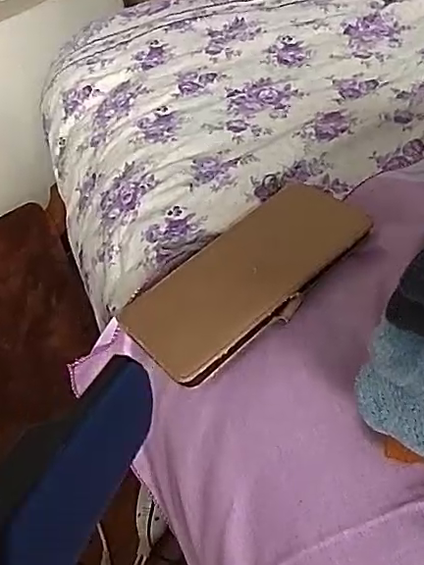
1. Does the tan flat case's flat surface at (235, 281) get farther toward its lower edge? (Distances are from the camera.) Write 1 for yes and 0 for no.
0
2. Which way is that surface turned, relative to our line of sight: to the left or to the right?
to the left
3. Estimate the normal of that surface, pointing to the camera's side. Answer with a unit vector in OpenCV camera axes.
(-0.30, -0.65, -0.70)
